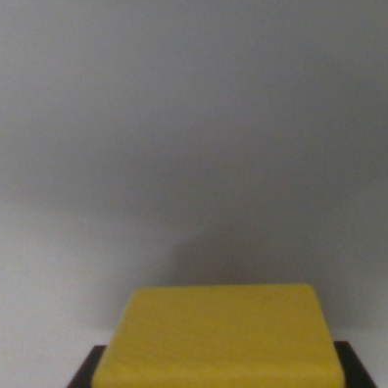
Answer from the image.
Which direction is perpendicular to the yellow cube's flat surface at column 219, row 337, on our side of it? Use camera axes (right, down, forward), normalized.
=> [-0.03, -0.96, -0.28]
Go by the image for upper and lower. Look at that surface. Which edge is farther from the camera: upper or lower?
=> The upper edge.
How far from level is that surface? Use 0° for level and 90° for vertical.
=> 85°.
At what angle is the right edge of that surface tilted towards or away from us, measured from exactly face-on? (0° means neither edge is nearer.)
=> 2° towards us.
